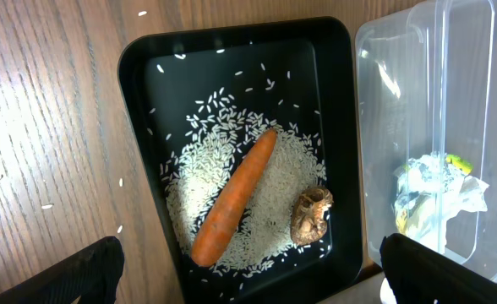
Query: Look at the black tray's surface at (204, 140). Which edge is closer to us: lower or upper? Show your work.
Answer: Normal (right, down, forward): x=0.38, y=0.20, z=-0.90
Result: upper
